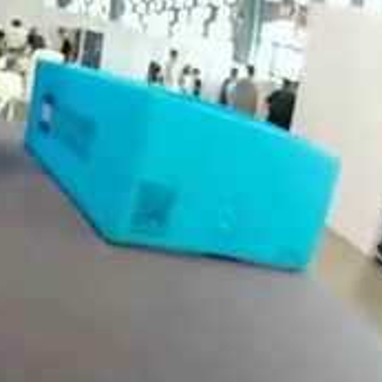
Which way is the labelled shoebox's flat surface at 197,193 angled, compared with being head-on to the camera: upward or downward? downward
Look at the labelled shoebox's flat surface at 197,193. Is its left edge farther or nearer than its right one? nearer
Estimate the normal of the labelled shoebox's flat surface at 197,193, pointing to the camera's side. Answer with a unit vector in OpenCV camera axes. x=0.52, y=0.34, z=-0.79
